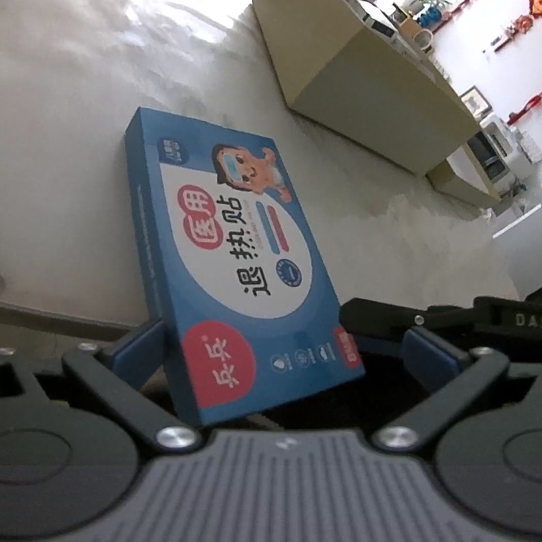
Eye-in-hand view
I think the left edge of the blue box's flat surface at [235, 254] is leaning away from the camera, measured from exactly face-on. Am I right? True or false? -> False
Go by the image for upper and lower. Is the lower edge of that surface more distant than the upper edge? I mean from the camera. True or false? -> False
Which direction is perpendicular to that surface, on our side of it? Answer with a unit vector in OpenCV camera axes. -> (0.56, -0.46, -0.69)
